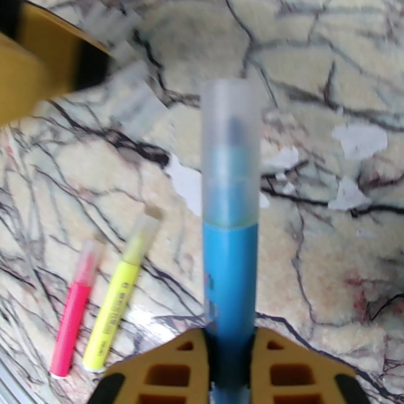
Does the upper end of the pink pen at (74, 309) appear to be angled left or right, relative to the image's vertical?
right
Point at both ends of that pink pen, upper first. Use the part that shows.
(96, 240) and (56, 377)
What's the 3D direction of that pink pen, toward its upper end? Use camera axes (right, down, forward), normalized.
[0.36, -0.93, 0.06]
